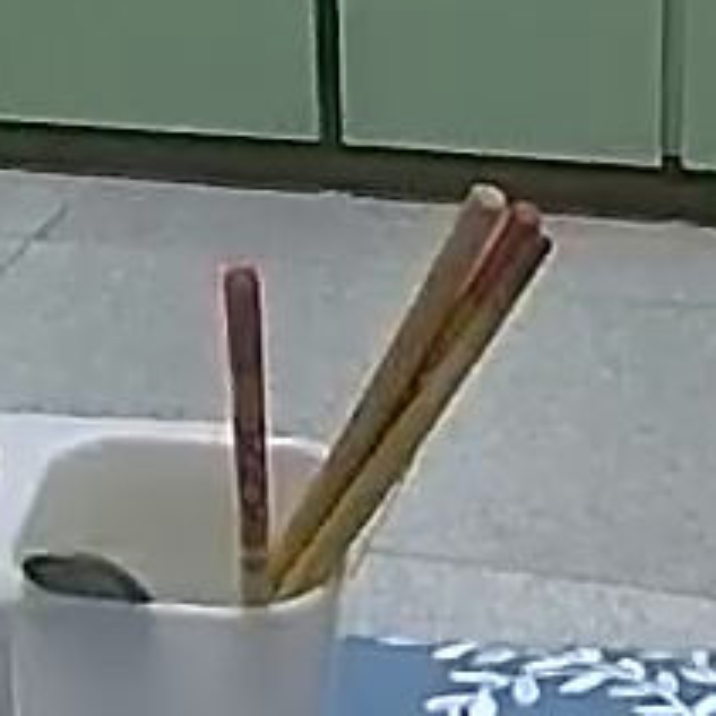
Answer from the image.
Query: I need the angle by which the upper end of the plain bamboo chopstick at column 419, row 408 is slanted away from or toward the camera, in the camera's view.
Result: 38 degrees toward
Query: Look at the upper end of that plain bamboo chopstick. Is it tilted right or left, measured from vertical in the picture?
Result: Right
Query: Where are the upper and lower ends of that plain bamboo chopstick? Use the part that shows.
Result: column 545, row 220 and column 289, row 594
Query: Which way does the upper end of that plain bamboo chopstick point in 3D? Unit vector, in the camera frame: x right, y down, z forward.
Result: x=0.43, y=-0.67, z=-0.61
